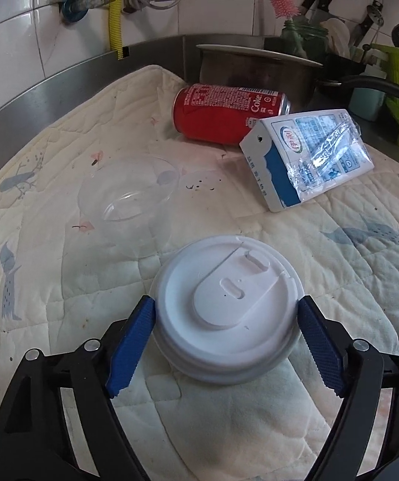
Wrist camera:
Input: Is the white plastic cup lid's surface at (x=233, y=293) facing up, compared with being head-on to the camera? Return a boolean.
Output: True
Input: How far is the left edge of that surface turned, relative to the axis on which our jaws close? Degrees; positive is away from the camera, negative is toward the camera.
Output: -1
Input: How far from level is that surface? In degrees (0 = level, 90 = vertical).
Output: 2 deg.
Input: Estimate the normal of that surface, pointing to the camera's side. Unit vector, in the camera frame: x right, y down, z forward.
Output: (-0.07, -0.55, -0.83)
